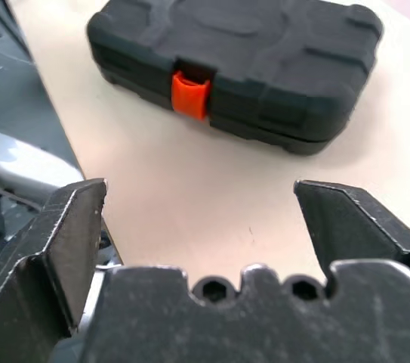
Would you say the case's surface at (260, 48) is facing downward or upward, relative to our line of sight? Upward
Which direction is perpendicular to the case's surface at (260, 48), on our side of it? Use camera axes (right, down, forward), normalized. [0.02, -0.46, -0.89]
